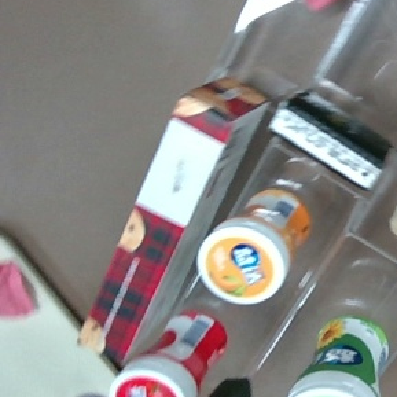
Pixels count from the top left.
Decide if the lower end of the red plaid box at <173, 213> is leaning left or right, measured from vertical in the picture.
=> Left
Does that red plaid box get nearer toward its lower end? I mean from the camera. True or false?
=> False
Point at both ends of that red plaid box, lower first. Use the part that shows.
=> <106, 362> and <234, 79>
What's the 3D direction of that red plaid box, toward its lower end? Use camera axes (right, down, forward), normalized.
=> x=-0.34, y=0.81, z=0.47
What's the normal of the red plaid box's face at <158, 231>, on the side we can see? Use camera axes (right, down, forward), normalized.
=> x=-0.41, y=0.34, z=-0.85
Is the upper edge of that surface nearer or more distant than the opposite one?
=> Nearer
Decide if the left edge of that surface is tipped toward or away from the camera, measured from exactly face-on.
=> Away from the camera
